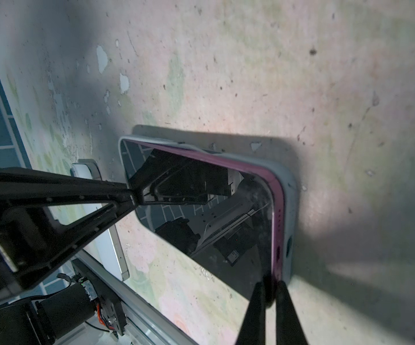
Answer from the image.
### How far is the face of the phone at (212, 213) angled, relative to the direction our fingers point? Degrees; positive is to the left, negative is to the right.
34

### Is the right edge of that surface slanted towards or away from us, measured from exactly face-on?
Towards us.

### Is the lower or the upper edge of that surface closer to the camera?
The upper edge.

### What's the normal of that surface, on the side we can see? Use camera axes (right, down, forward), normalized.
x=-0.76, y=0.23, z=-0.61

